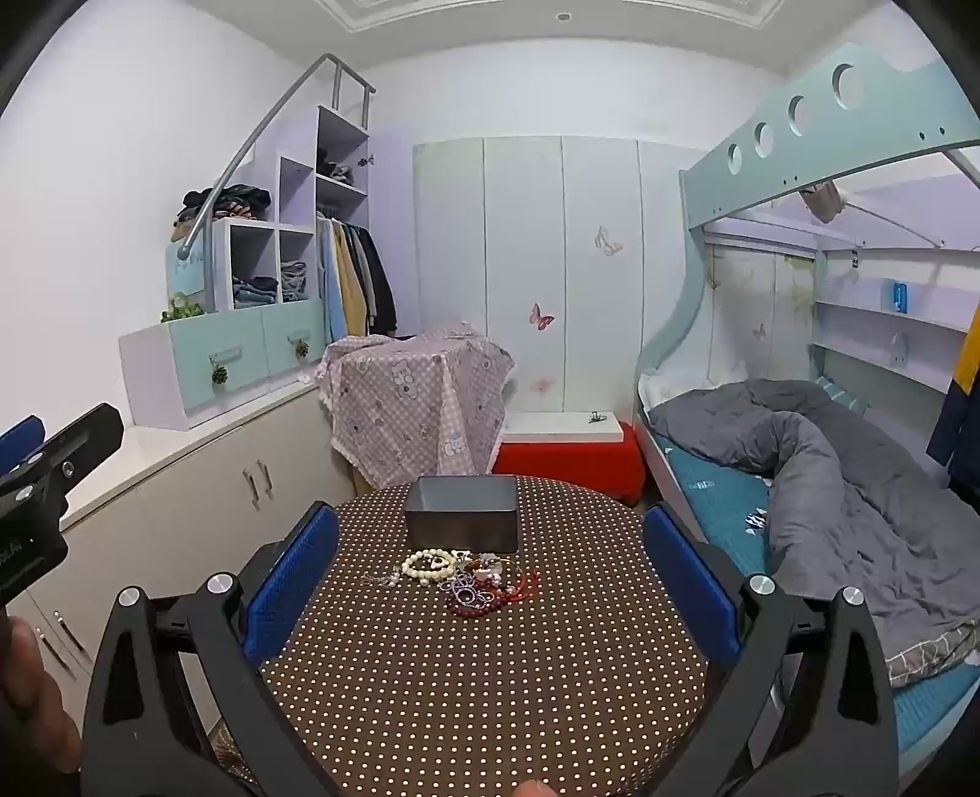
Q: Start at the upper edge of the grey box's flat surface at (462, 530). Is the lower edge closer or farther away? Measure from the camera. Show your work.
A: Normal (right, down, forward): x=-0.04, y=0.27, z=-0.96
Result: farther away
